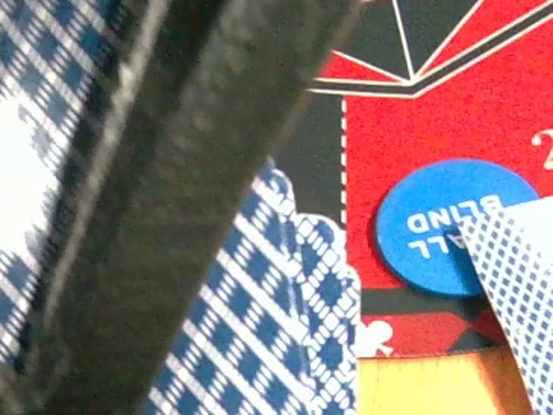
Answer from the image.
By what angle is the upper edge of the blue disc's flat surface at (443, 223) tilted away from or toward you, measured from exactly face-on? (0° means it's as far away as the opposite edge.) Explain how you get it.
Normal (right, down, forward): x=-0.02, y=-0.50, z=-0.87
Result: Away from me by 28 degrees
